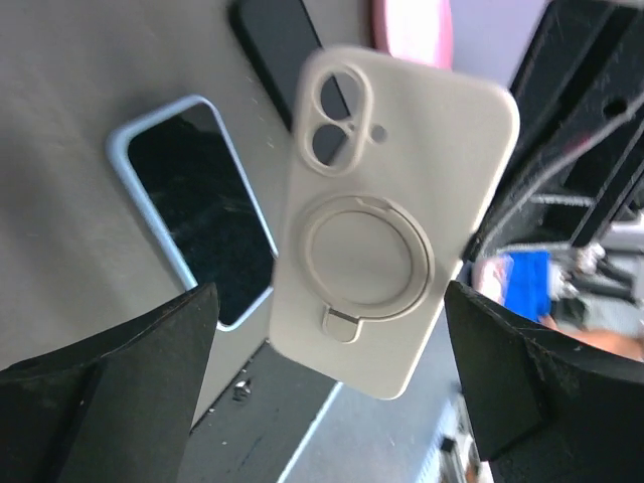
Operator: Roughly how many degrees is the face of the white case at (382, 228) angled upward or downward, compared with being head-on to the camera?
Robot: downward by 23°
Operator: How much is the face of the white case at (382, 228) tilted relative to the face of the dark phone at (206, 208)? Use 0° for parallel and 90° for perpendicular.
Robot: 75°
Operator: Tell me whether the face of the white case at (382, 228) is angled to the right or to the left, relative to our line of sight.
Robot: to the left
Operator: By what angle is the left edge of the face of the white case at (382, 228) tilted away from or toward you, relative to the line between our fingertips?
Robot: away from me by 19°
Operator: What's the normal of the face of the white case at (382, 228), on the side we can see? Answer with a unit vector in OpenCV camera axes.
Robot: [-0.35, 0.41, -0.84]
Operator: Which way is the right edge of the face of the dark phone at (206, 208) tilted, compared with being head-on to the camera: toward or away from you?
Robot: away from me
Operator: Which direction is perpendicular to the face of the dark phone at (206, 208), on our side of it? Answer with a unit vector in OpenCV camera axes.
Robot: [0.80, 0.09, -0.59]
